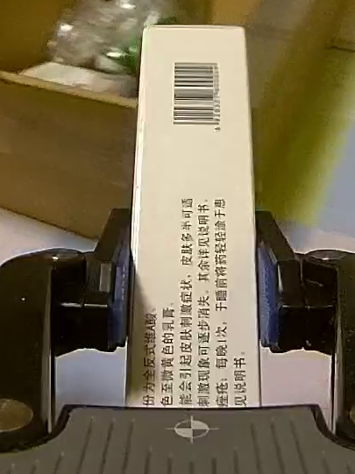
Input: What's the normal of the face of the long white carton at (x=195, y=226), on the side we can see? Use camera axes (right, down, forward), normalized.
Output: [-0.02, -0.35, -0.94]
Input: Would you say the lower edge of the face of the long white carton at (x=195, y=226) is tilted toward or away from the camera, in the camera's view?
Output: toward
